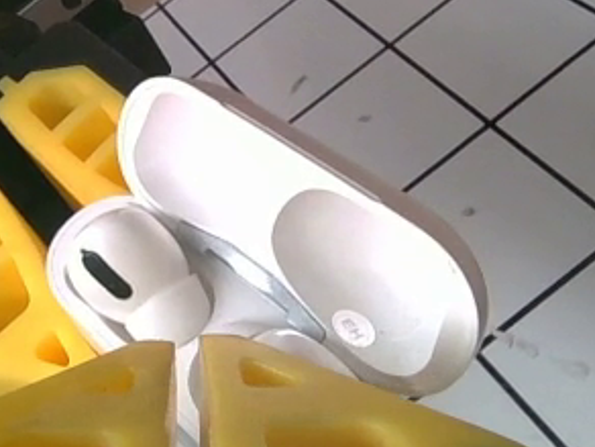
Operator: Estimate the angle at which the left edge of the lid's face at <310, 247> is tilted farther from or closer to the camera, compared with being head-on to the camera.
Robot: 35° farther
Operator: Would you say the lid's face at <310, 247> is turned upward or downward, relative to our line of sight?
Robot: Down
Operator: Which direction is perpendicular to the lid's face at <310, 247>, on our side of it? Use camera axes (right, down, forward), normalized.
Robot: [-0.56, 0.29, -0.77]
